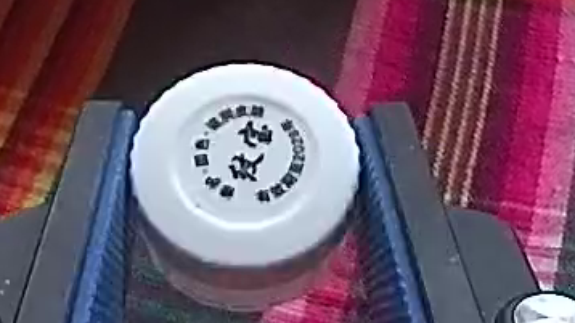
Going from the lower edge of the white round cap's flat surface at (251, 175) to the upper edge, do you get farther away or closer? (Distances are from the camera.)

Farther away

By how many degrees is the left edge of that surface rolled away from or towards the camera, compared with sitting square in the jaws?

Away from the camera by 4 deg

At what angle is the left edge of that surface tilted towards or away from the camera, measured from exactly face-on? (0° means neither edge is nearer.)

Away from the camera by 3 deg

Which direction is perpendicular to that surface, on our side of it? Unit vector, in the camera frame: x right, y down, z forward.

x=-0.01, y=-0.37, z=-0.93

